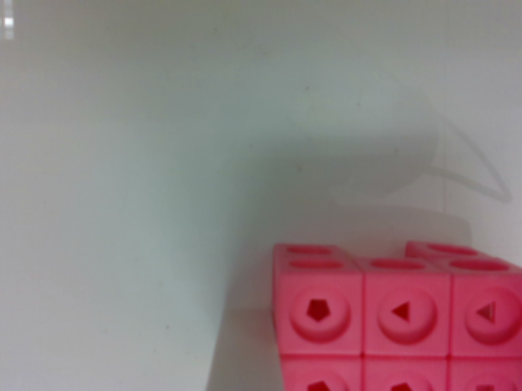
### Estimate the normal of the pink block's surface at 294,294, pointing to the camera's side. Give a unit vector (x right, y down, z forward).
(0.03, 0.03, -1.00)

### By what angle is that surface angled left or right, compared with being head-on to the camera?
6° right

